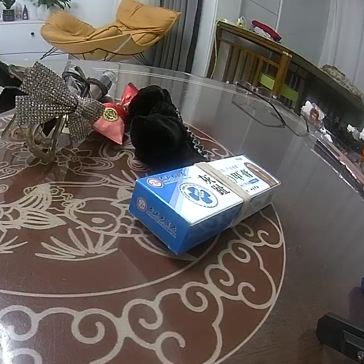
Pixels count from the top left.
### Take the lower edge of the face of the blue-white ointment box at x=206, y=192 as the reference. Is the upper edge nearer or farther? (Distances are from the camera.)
Farther

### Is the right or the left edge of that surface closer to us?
Left

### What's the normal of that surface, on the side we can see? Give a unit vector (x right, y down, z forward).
x=0.34, y=-0.82, z=-0.46

